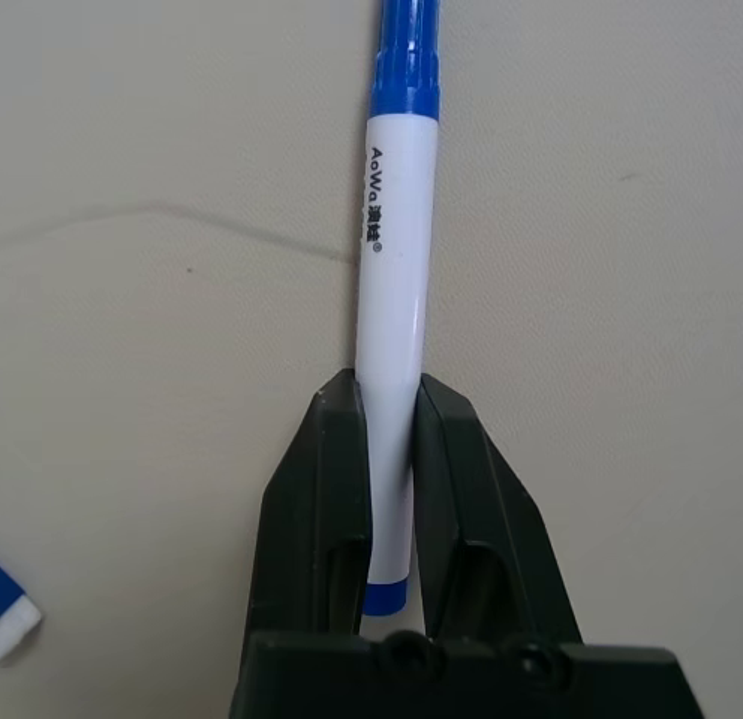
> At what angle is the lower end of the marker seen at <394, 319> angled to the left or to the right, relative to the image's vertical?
left by 1°
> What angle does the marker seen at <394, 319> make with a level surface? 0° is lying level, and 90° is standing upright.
2°
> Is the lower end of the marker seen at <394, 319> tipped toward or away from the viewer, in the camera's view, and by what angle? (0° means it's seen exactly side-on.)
away by 6°
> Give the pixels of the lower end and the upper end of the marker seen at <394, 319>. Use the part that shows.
<387, 616> and <400, 0>
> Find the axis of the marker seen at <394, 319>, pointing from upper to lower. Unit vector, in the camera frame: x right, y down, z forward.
[-0.01, 0.99, 0.15]
